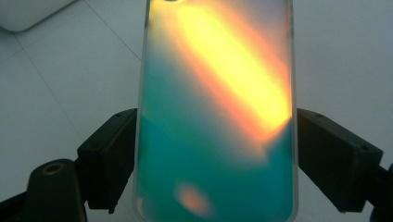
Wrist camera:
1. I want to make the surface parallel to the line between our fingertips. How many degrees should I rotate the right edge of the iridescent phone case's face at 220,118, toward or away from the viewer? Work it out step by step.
Normal (right, down, forward): [-0.01, -0.11, -0.99]
Line between the fingertips: [1.00, 0.01, 0.01]
Result: turn it away from the viewer by 1 degree
